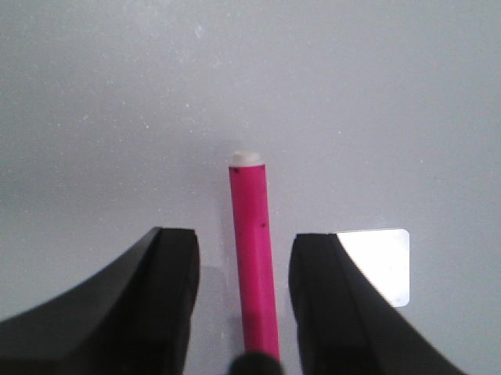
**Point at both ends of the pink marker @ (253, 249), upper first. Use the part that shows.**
(245, 151) and (262, 360)

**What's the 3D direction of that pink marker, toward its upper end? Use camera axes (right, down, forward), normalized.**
x=-0.08, y=-0.99, z=-0.15

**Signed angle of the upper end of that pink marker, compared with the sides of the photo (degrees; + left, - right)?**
5

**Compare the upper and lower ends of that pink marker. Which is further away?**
lower

